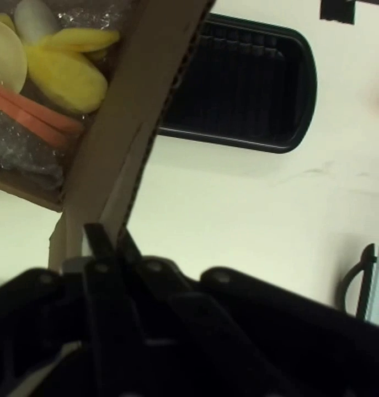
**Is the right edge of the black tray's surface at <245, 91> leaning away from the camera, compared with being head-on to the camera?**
Yes

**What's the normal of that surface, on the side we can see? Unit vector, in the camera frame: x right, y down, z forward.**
x=0.47, y=-0.04, z=-0.88

